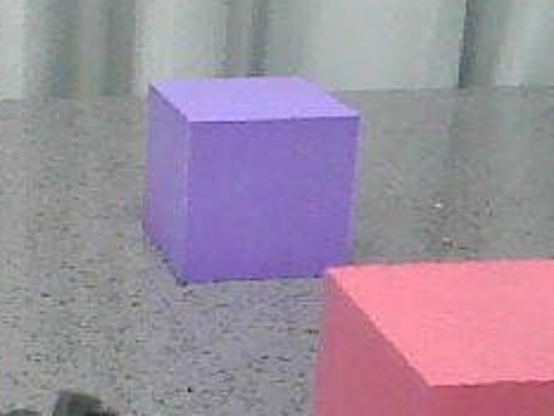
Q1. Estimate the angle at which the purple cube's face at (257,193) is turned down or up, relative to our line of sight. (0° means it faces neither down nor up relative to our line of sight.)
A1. 22° down

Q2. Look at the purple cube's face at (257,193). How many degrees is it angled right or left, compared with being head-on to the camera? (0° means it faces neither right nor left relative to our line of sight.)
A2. 20° right

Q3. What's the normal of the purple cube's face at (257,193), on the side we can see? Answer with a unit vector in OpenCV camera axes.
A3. (0.34, 0.37, -0.87)

